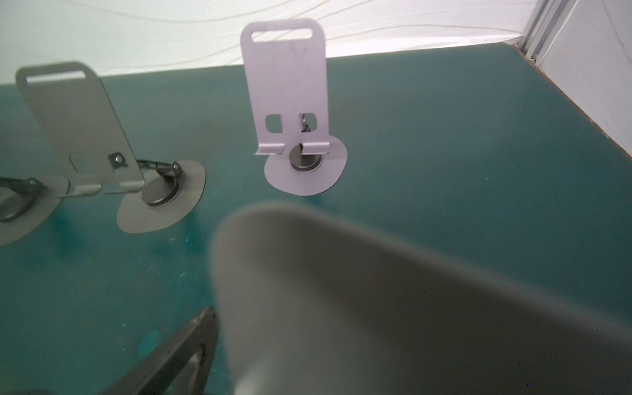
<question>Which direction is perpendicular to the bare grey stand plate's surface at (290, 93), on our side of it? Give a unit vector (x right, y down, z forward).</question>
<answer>x=-0.11, y=0.51, z=-0.85</answer>
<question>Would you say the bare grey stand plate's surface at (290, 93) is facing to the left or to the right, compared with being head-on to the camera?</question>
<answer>Left.</answer>
